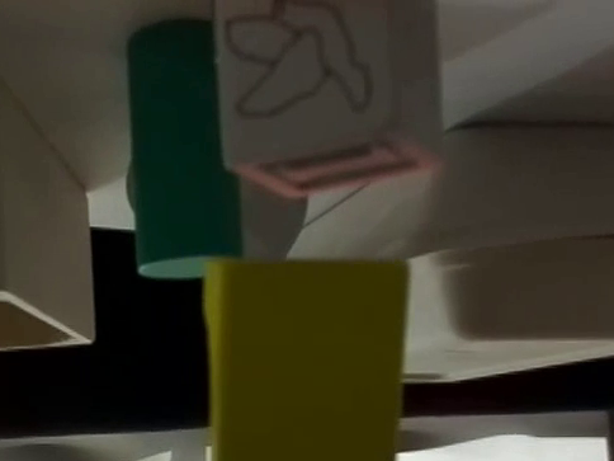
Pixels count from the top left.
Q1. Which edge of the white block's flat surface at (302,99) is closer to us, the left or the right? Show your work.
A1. Normal (right, down, forward): [-0.18, -0.22, -0.96]
Result: right

